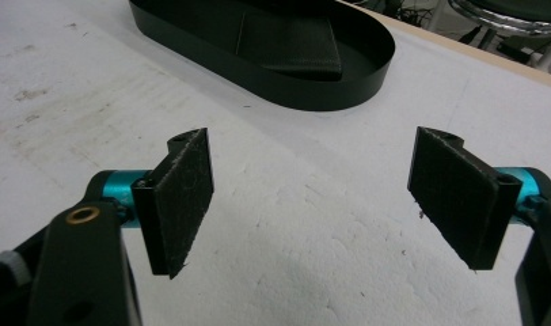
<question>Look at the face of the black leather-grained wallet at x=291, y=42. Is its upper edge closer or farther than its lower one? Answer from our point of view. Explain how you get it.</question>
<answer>Normal (right, down, forward): (-0.03, -0.65, -0.76)
Result: Farther.</answer>
